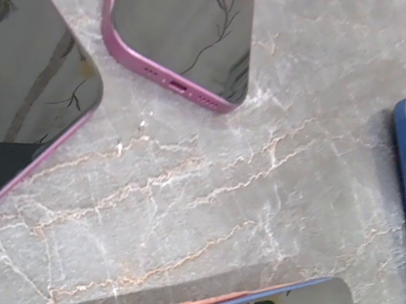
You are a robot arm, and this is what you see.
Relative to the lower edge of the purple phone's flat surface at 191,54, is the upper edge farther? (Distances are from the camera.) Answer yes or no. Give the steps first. Normal (right, down, forward): x=0.66, y=-0.38, z=-0.65
Result: Yes.
